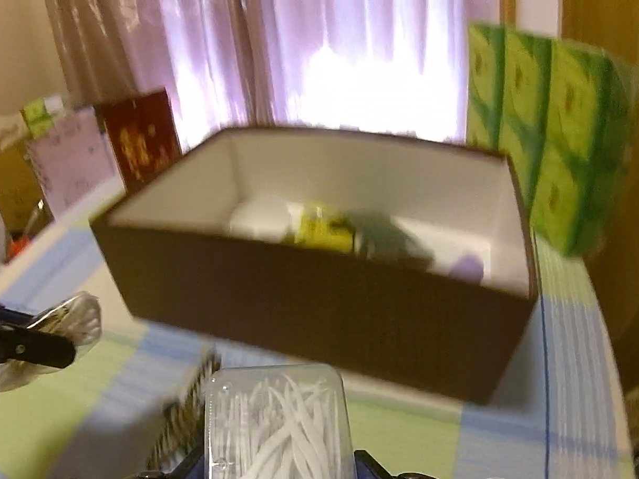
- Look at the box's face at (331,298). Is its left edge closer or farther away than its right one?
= farther away
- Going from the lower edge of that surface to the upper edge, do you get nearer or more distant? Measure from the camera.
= nearer
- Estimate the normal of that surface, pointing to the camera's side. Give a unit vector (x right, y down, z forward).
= x=-0.33, y=0.53, z=-0.78
